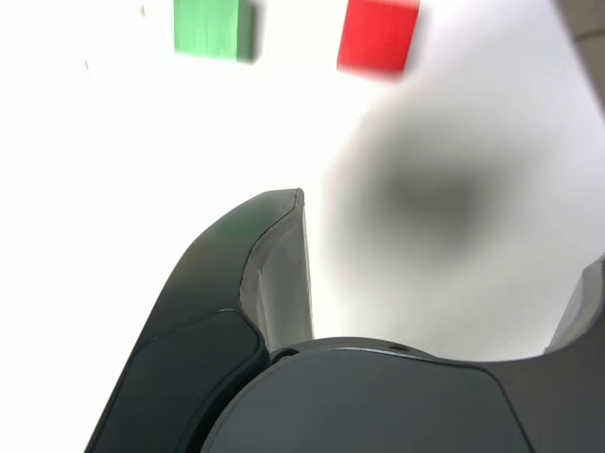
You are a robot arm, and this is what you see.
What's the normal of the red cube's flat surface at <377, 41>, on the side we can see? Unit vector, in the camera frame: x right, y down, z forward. (-0.05, 0.34, -0.94)
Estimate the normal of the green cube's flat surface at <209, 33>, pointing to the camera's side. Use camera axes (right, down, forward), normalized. (-0.04, 0.31, -0.95)
